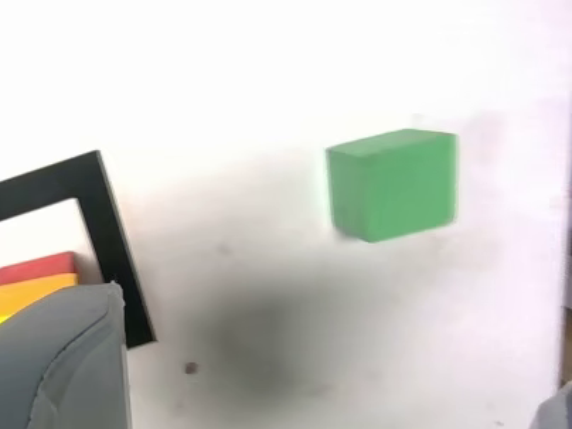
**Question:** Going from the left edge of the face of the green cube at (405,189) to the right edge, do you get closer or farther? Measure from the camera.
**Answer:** farther

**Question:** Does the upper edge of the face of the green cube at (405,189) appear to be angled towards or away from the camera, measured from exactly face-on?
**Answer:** towards

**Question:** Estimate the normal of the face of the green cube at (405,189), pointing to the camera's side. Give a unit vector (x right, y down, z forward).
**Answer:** x=0.31, y=0.23, z=-0.92

